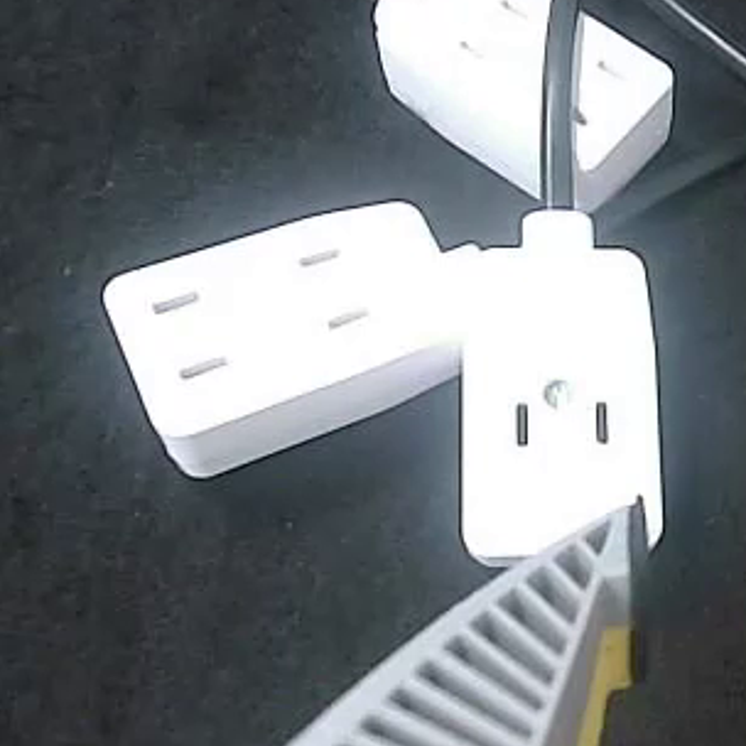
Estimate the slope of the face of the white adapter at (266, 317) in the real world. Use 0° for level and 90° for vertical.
5°
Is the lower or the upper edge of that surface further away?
the upper edge
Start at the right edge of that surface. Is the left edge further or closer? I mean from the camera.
further
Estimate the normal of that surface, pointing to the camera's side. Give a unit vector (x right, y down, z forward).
[-0.10, -0.44, -0.90]
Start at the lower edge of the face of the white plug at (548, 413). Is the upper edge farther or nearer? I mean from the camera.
farther
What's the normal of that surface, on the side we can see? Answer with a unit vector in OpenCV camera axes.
[-0.20, -0.34, -0.92]
